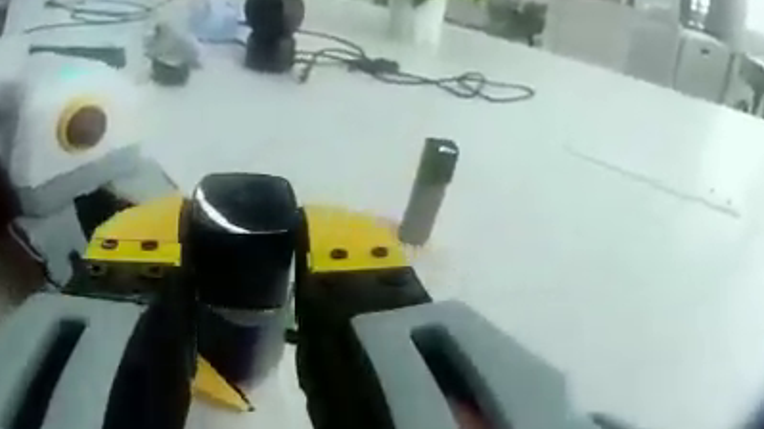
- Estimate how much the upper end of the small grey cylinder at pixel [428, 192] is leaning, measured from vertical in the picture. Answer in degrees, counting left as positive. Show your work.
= Ends: upper [443, 139]; lower [409, 244]
Result: -18
